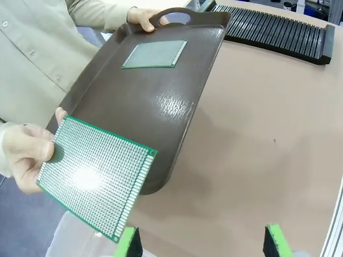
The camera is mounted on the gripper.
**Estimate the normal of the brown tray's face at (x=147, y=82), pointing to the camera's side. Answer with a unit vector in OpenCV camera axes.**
x=-0.34, y=-0.51, z=-0.79

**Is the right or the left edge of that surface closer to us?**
The right edge

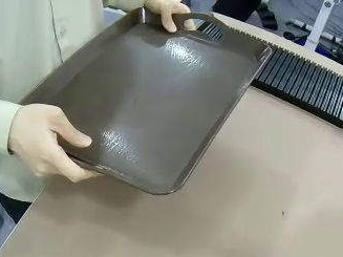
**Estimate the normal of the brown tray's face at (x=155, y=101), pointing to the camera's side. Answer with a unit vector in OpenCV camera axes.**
x=0.03, y=-0.70, z=-0.72

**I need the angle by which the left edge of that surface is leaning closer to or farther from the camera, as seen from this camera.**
0°

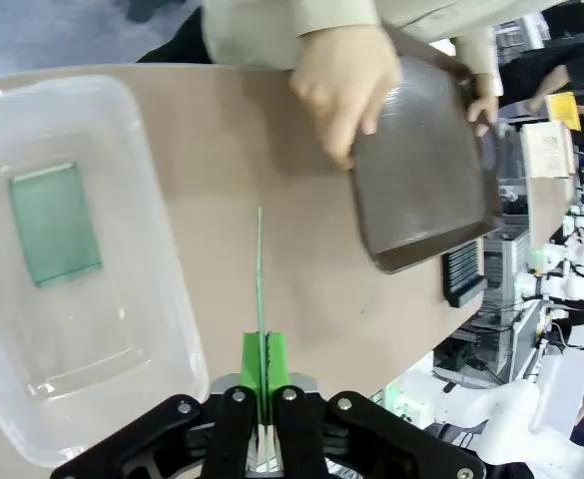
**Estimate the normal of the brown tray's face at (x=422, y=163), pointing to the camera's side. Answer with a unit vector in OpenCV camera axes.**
x=0.58, y=-0.03, z=-0.81

